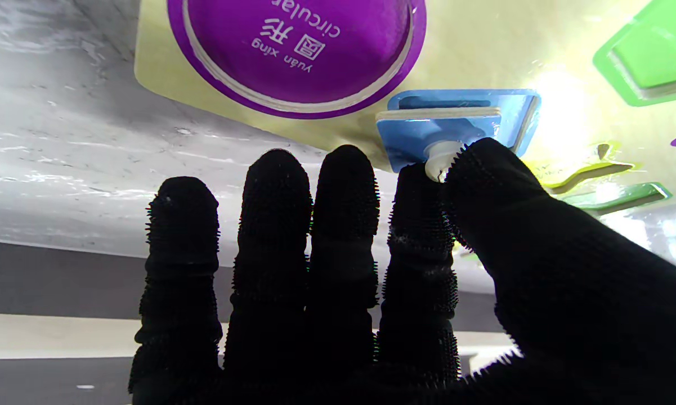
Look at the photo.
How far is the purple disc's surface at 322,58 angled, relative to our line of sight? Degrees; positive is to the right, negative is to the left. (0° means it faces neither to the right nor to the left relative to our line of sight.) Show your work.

Normal (right, down, forward): [-0.01, 0.94, -0.35]
Result: -2

